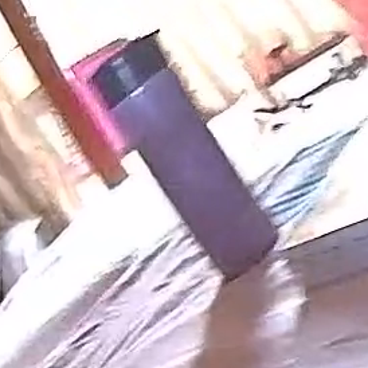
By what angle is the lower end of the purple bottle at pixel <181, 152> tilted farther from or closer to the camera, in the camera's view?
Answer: farther by 4 deg
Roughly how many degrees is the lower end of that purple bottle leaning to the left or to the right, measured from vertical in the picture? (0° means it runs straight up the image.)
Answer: right by 34 deg
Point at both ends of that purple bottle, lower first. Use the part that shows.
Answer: <260, 264> and <108, 38>
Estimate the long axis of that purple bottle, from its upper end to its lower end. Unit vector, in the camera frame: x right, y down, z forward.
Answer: [0.61, 0.79, 0.10]
